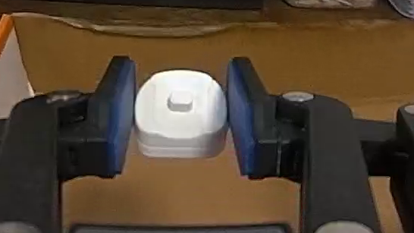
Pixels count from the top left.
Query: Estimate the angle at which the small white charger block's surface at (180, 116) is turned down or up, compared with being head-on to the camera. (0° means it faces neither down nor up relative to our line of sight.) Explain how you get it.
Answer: Normal (right, down, forward): (0.06, -0.34, -0.94)
Result: 20° up.
